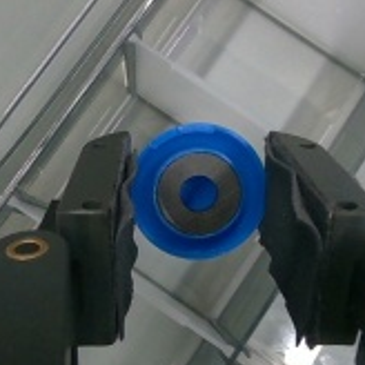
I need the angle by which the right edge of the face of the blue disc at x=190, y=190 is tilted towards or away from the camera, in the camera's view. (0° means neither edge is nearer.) away by 2 degrees
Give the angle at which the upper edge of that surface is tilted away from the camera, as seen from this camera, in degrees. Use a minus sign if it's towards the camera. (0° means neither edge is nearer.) -9
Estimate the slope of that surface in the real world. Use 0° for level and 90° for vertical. 15 degrees
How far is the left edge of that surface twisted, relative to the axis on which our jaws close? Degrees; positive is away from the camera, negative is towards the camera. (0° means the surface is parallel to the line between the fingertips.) 1
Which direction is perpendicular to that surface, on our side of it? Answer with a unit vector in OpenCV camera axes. (0.01, 0.14, -0.99)
